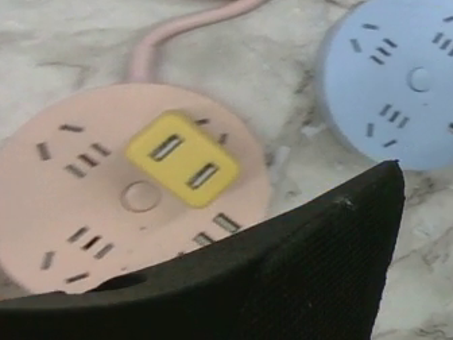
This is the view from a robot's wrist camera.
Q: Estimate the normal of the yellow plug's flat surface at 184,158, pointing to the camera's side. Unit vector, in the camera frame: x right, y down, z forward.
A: x=0.08, y=0.06, z=-0.99
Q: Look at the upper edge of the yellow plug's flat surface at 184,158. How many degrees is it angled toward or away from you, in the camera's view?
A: Toward me by 3 degrees
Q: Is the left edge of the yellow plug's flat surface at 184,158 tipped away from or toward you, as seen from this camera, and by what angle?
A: Toward me by 2 degrees
